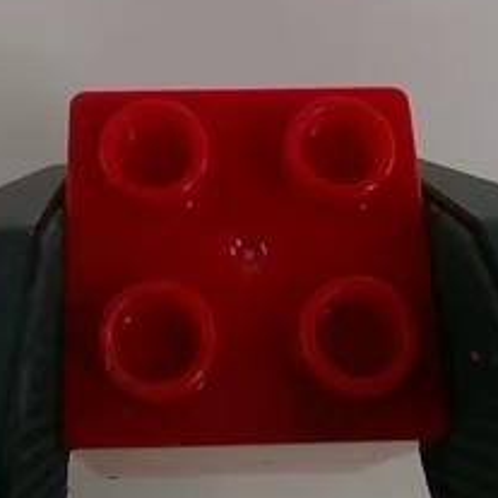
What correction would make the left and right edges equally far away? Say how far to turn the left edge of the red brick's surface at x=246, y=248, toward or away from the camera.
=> turn it 2° away from the camera
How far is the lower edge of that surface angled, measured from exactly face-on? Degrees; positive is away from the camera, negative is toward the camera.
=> -14
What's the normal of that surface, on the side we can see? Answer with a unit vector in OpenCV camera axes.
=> x=0.04, y=-0.23, z=-0.97
